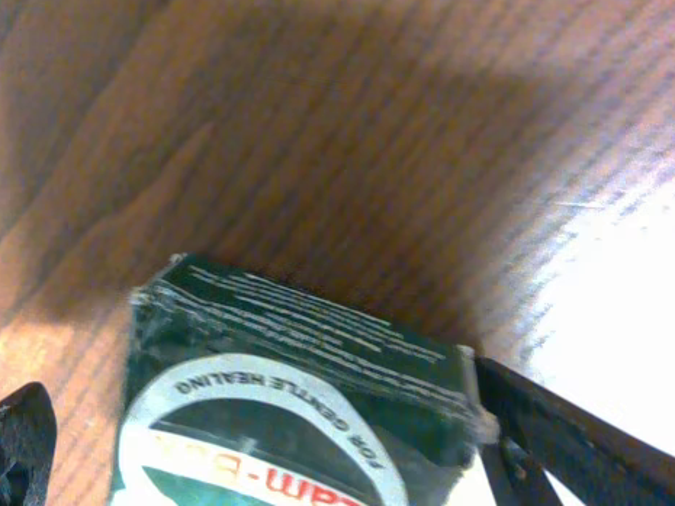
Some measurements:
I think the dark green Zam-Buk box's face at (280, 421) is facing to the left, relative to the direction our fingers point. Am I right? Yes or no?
yes

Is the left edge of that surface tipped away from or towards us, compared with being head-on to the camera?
away

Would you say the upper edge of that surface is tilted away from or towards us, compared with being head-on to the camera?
towards

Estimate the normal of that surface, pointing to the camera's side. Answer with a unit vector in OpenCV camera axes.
x=-0.10, y=0.28, z=-0.95

